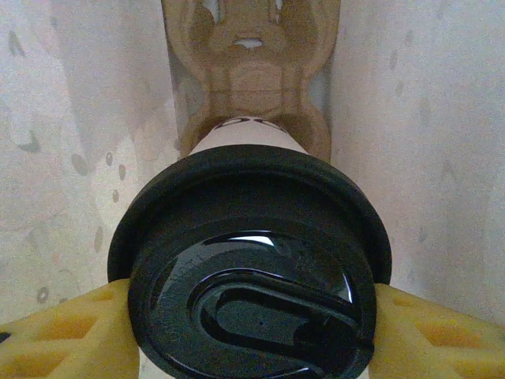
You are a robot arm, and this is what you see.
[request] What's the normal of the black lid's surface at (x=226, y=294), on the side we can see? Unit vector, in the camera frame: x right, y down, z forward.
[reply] [0.02, 0.39, -0.92]
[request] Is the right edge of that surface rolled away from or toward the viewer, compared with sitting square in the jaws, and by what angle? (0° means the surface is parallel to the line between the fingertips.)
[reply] 2° away from the viewer
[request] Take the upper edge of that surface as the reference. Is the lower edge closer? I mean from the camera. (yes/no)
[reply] no
